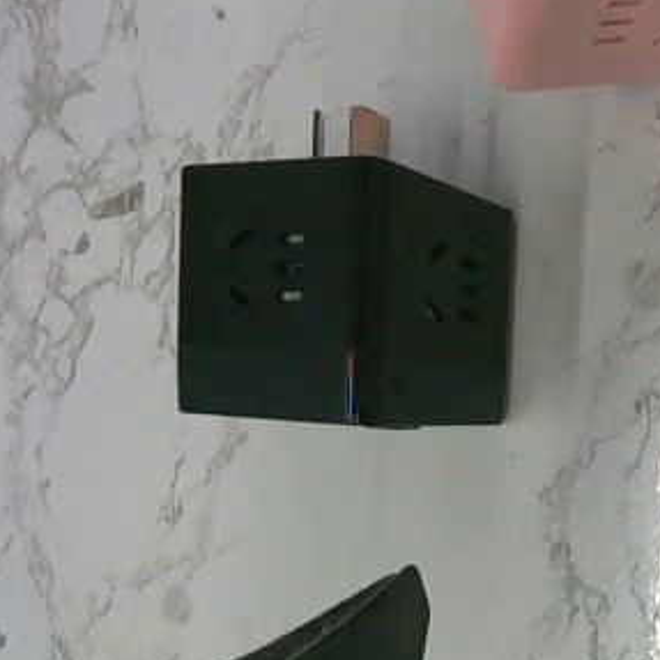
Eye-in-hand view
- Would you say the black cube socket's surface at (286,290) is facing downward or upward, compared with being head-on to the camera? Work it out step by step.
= Normal (right, down, forward): (-0.67, -0.09, -0.74)
Result: up
